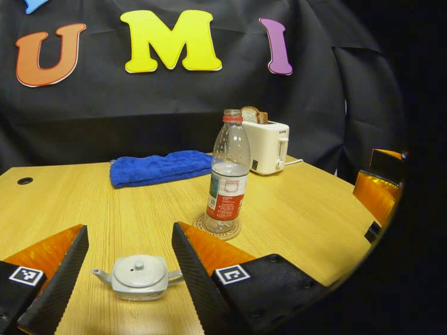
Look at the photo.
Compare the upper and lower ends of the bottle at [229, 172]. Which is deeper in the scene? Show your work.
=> Ends: lower [216, 234]; upper [232, 109]
Axis, upper to lower (right, down, forward): [-0.09, 0.97, 0.22]
Result: The lower end.
